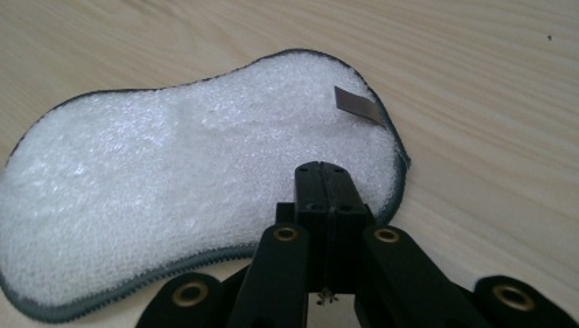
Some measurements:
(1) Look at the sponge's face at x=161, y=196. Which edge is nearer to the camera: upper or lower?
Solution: Lower
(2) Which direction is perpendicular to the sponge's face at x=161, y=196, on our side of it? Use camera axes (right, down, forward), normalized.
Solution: [0.01, -0.44, -0.90]
